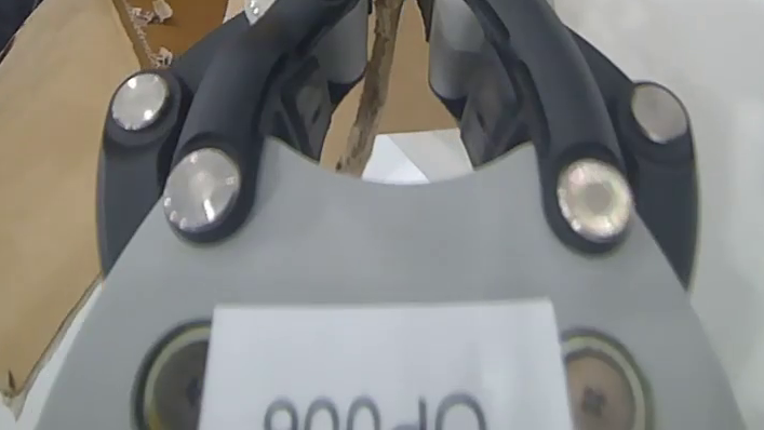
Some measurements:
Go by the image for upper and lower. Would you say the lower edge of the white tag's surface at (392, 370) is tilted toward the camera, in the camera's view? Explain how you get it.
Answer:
Normal (right, down, forward): [-0.01, -0.33, -0.94]
Result: yes
